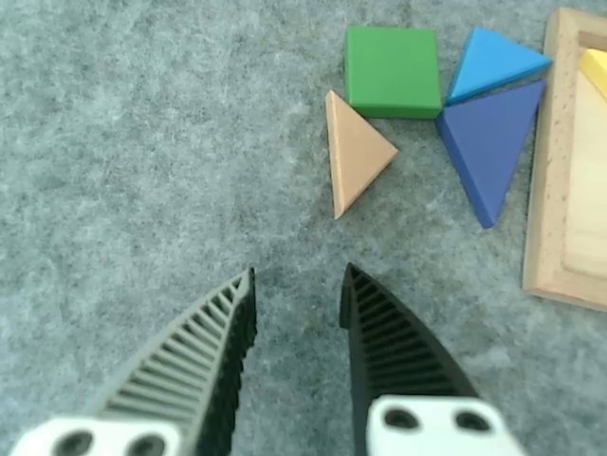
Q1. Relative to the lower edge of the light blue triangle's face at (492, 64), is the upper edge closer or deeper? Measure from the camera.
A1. deeper

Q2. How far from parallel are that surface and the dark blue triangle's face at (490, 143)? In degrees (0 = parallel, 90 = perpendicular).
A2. 2°

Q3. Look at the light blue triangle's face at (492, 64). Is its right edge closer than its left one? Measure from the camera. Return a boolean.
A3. false

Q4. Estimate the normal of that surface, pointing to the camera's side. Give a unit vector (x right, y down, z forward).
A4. x=0.09, y=-0.21, z=-0.97

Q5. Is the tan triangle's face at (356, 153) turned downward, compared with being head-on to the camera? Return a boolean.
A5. false

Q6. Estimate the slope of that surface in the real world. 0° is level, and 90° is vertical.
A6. 3°

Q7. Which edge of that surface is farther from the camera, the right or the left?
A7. right

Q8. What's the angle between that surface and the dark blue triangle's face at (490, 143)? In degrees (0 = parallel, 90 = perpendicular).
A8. 4°

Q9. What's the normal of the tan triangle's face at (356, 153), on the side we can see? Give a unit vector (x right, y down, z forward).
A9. x=0.15, y=-0.23, z=-0.96

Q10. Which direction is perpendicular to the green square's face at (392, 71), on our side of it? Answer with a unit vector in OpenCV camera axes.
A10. x=0.07, y=-0.24, z=-0.97

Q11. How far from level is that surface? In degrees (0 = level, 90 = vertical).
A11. 2°

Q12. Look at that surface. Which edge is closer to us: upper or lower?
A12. lower

